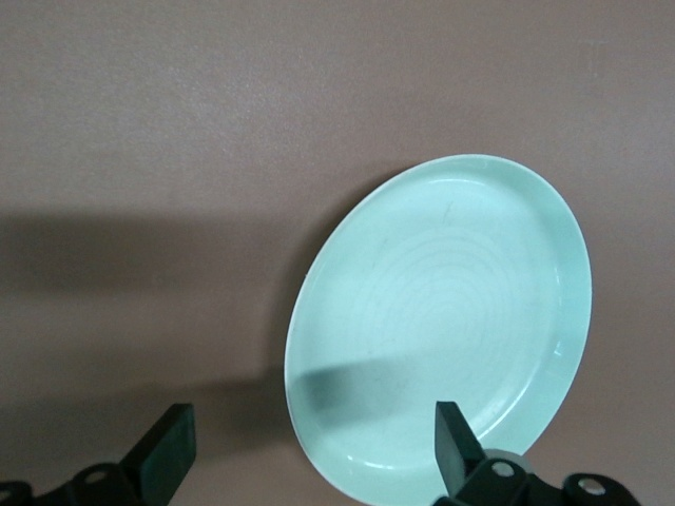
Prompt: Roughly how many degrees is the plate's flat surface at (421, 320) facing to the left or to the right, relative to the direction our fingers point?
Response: 22° to the right

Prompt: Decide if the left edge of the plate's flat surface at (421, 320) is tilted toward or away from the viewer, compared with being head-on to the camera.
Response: Toward the viewer

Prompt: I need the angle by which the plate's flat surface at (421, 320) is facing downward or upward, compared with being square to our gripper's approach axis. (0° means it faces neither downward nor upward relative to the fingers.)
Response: 7° downward

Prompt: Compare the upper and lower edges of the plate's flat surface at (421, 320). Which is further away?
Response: The lower edge

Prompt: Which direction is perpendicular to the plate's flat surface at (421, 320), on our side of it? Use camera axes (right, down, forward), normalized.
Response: (0.37, 0.17, -0.91)

